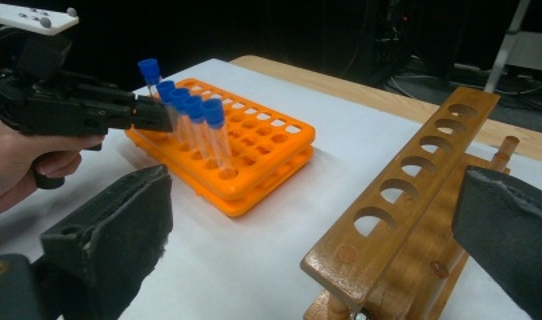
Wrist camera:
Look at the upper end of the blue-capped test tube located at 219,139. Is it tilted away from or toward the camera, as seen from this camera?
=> toward
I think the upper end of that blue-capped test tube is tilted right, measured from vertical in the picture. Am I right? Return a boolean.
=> false
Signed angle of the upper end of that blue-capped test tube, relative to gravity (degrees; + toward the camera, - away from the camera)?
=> 6
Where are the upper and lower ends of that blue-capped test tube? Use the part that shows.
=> 211,99 and 227,179
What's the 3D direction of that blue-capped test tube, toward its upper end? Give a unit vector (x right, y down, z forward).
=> x=-0.04, y=-0.72, z=-0.69
